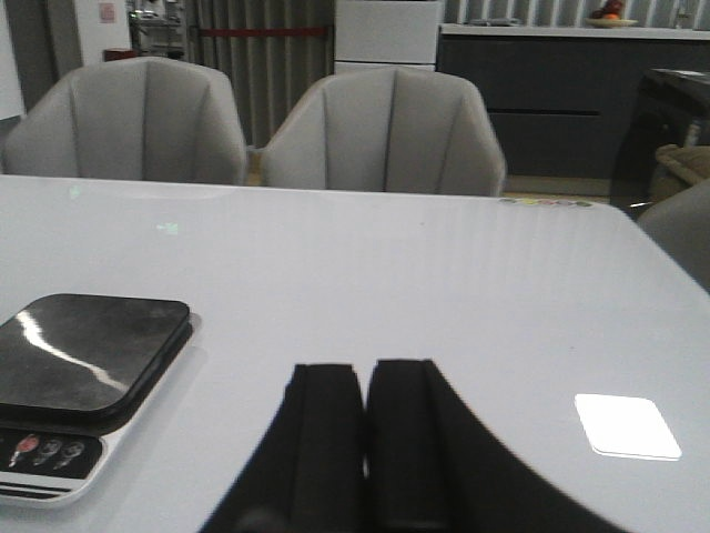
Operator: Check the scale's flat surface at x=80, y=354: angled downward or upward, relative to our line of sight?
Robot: Up.
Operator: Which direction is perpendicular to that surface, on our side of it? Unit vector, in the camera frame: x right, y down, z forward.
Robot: [0.02, -0.90, -0.43]
